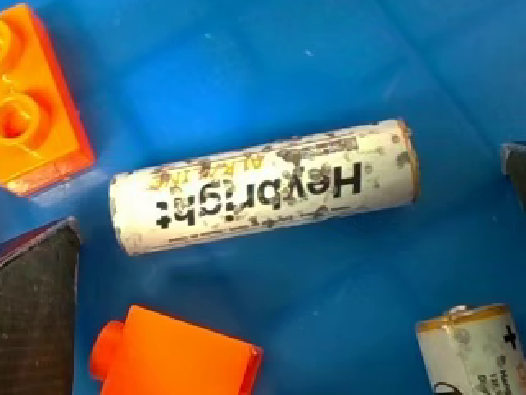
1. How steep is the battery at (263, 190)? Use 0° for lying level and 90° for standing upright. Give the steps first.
Ends: right (417, 157); left (112, 222)
Axis, left to right (right, down, forward): (0.98, -0.21, -0.03)
Up: (-0.04, -0.23, -0.97)
Result: 2°
